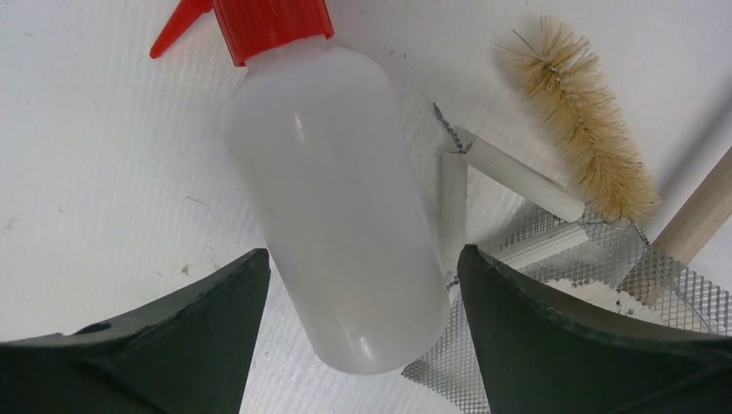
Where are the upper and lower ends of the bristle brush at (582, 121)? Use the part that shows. (528, 21) and (637, 225)
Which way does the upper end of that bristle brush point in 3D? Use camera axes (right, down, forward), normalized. [-0.59, -0.78, -0.23]
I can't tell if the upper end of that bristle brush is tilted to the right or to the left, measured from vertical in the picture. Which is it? left
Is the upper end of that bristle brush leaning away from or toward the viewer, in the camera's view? toward
